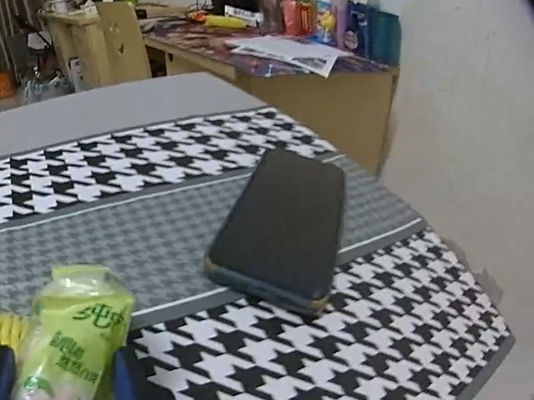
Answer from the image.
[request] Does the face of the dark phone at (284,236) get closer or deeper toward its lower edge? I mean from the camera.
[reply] closer
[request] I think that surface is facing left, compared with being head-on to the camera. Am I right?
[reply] no
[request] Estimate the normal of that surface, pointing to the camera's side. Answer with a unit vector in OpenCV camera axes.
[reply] (0.15, -0.82, -0.55)
